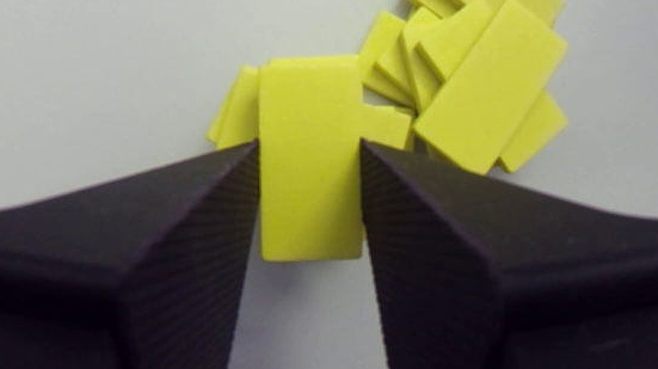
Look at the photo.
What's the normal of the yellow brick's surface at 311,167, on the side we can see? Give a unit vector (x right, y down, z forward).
x=0.04, y=0.13, z=-0.99

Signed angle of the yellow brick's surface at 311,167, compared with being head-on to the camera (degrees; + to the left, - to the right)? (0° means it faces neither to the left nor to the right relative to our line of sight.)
0

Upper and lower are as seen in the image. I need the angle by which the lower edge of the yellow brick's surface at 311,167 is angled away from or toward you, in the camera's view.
6 degrees away from me

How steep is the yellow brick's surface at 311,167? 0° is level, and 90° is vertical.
4 degrees

